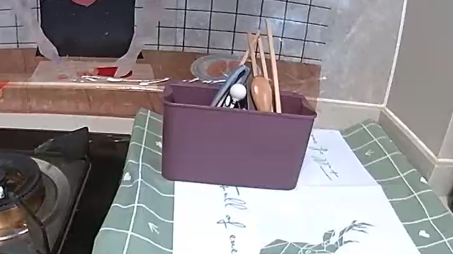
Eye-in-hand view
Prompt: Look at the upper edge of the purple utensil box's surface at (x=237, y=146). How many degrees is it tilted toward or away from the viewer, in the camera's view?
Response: 28 deg toward the viewer

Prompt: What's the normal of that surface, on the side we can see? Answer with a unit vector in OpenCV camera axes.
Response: x=0.06, y=0.42, z=-0.91

